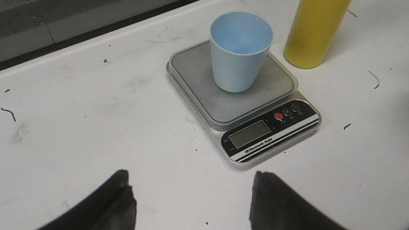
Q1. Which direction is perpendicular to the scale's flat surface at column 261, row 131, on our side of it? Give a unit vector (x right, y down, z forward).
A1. (0.10, -0.50, -0.86)

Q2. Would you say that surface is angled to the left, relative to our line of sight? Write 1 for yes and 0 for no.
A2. 0

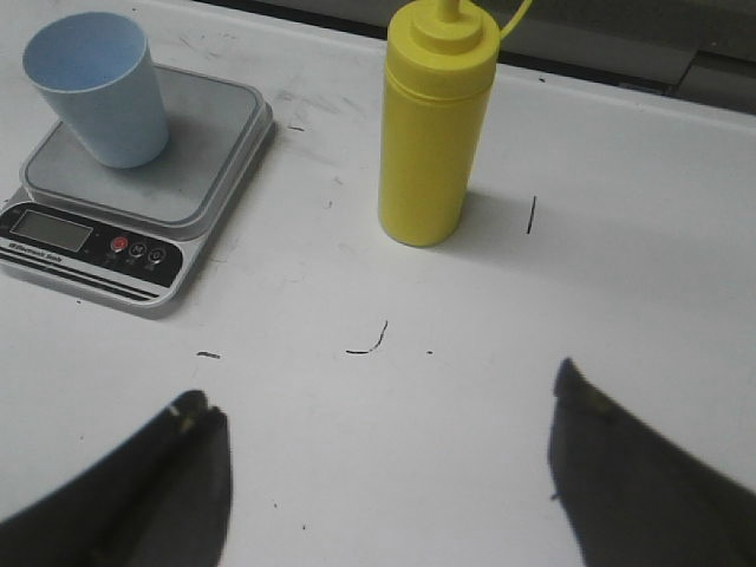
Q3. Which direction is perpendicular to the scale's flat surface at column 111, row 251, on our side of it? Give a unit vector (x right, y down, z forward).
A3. (-0.01, -0.39, -0.92)

